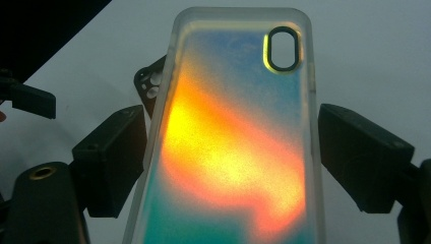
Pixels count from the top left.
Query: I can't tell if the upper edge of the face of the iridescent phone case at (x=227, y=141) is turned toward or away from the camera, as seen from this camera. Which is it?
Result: Away.
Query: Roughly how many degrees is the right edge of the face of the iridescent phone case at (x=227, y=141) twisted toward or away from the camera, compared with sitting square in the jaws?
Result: Toward by 3°.
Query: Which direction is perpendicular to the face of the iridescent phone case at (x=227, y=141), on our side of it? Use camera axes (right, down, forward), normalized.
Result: x=-0.04, y=-0.34, z=-0.94
